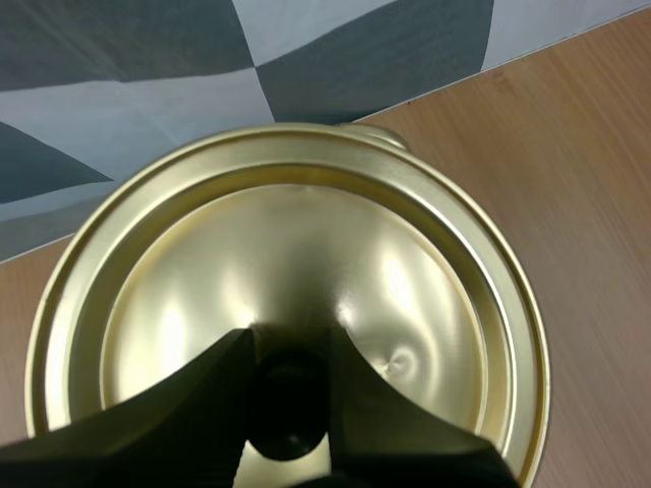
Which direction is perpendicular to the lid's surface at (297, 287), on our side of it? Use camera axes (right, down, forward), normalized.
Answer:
[-0.01, -0.08, -1.00]
